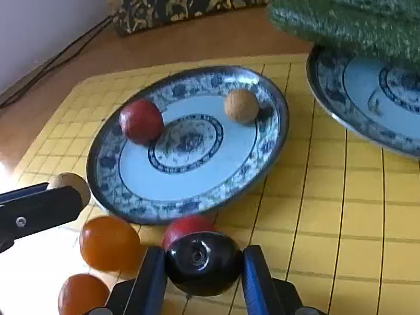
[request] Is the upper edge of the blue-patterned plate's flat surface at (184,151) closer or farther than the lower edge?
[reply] farther
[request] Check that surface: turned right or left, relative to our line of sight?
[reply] left
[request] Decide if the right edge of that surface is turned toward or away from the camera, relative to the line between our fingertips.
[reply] toward the camera
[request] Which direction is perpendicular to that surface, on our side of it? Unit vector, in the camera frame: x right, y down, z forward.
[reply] x=-0.30, y=-0.64, z=-0.71
